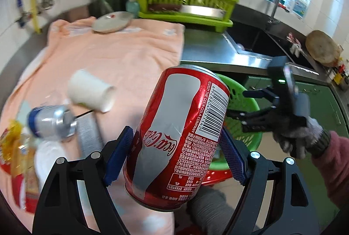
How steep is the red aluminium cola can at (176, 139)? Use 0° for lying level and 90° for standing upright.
20°

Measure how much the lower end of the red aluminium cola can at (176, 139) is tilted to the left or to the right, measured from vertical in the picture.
left by 22°

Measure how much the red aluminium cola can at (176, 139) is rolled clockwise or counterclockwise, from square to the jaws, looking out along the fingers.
CW by 25°

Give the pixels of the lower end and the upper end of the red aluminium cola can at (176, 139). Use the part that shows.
(146, 208) and (202, 67)

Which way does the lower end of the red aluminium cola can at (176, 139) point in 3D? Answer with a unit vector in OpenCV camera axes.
[-0.36, 0.92, -0.16]

